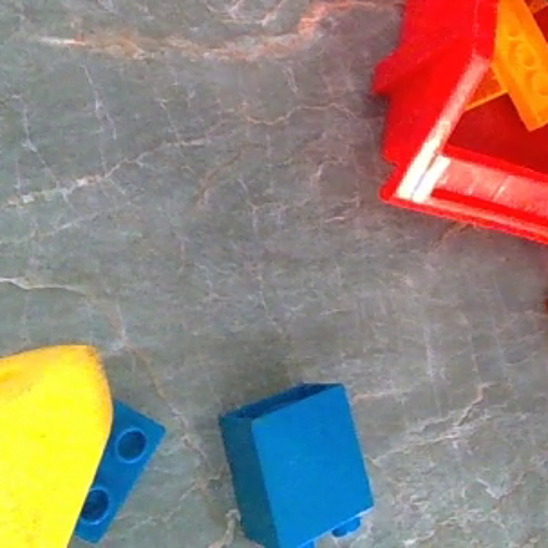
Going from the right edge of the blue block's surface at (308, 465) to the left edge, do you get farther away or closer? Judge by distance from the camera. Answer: closer
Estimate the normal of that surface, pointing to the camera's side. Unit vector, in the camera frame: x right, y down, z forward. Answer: (0.35, -0.11, -0.93)
